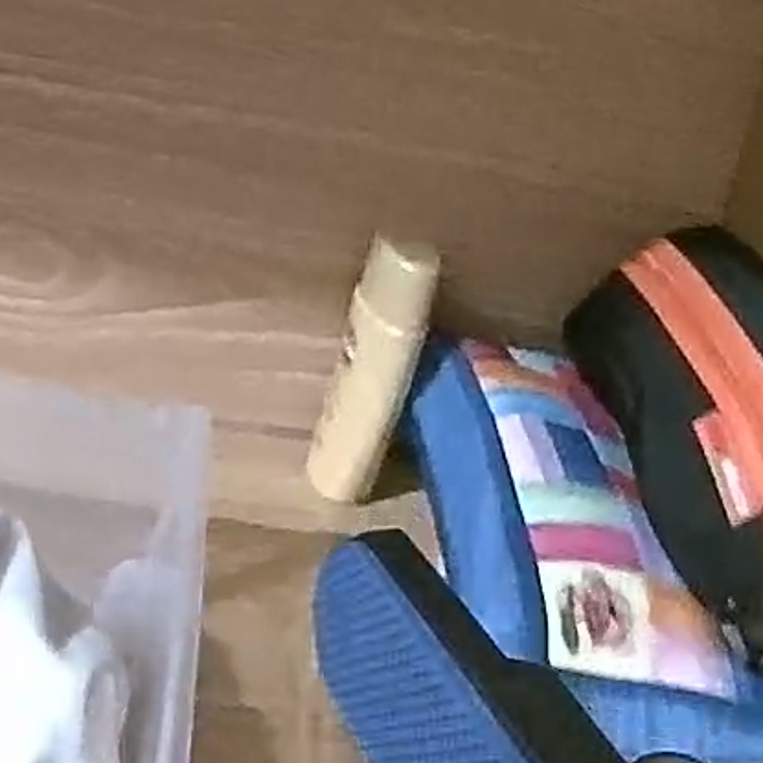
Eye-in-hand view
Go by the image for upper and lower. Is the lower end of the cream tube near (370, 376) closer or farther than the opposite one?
farther
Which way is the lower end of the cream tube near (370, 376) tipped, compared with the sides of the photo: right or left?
left
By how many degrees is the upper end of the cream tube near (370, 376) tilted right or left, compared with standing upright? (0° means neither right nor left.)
1 deg left
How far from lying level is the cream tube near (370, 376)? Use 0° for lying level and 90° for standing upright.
89 deg
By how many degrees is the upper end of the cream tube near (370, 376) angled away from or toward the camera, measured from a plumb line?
0 deg
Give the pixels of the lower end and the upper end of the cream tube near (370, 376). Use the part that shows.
(328, 511) and (407, 239)
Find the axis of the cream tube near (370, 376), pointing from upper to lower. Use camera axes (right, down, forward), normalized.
(-0.25, 0.85, 0.46)
